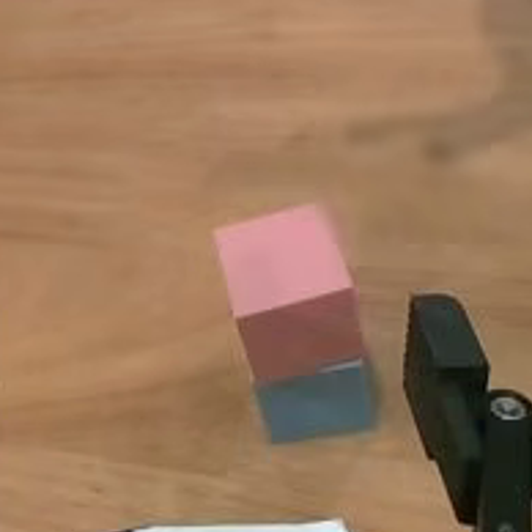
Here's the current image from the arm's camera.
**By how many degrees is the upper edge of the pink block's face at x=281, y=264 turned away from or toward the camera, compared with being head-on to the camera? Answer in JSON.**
{"direction": "away", "degrees": 39}

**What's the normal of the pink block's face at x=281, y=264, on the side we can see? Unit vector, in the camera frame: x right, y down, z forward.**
x=-0.18, y=-0.61, z=-0.77

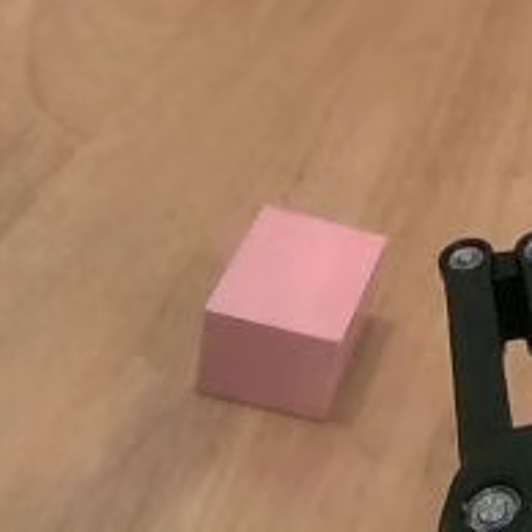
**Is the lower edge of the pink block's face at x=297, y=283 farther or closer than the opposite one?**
closer

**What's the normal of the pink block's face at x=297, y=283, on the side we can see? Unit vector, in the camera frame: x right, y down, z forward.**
x=0.05, y=-0.61, z=-0.79

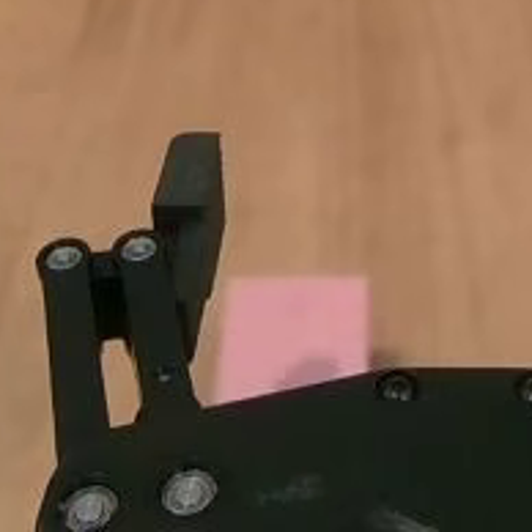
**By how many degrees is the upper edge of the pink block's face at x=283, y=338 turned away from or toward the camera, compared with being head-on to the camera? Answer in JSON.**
{"direction": "away", "degrees": 29}

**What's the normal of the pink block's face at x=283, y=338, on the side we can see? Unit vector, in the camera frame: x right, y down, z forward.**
x=-0.10, y=-0.54, z=-0.84

